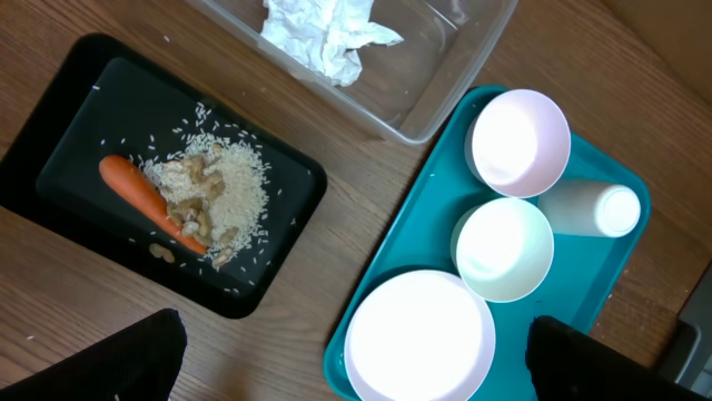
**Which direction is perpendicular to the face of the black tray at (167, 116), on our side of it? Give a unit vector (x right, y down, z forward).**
x=0.15, y=0.09, z=-0.99

